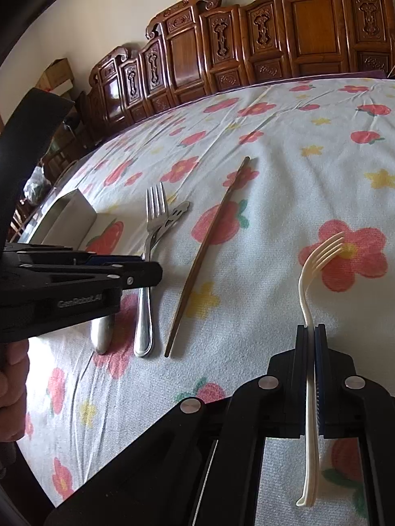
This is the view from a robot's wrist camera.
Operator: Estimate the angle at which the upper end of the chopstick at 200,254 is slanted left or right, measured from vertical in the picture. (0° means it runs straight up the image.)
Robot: 22° right
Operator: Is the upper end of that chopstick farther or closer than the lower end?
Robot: farther
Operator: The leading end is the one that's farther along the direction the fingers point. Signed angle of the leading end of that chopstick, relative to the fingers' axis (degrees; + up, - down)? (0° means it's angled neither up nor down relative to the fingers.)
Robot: 43
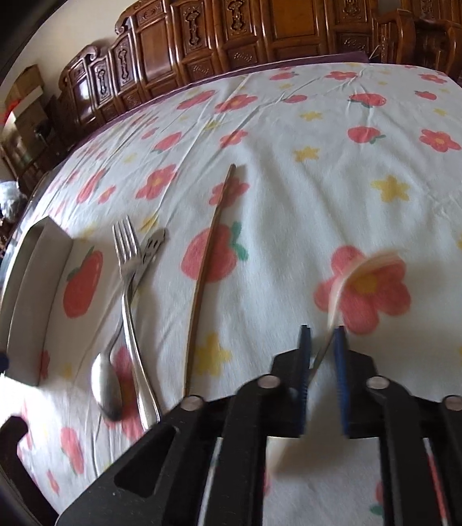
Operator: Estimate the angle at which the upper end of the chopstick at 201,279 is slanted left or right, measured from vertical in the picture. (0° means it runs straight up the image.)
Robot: 11° right
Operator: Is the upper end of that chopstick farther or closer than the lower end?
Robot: farther
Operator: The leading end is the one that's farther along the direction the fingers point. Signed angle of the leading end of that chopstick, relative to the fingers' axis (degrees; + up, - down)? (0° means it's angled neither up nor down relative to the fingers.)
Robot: 47
